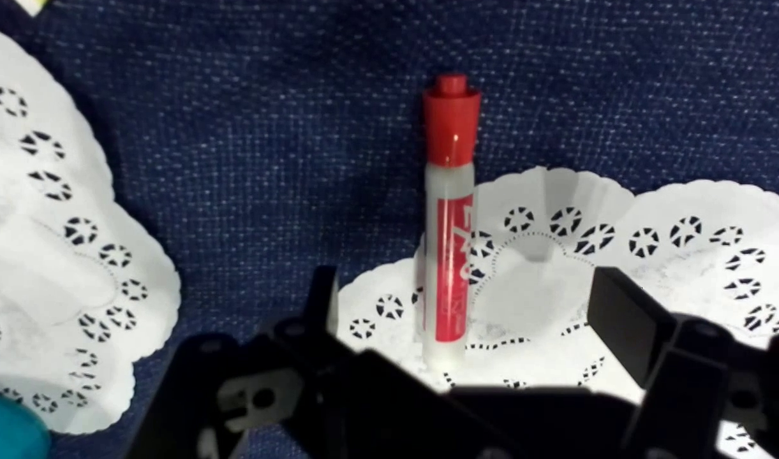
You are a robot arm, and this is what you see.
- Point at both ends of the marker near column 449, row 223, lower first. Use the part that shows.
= column 445, row 370 and column 453, row 74
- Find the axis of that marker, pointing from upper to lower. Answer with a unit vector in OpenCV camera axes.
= x=0.03, y=0.90, z=0.43
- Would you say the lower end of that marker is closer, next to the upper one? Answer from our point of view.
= No.
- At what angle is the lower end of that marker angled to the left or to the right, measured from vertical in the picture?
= 1° left.
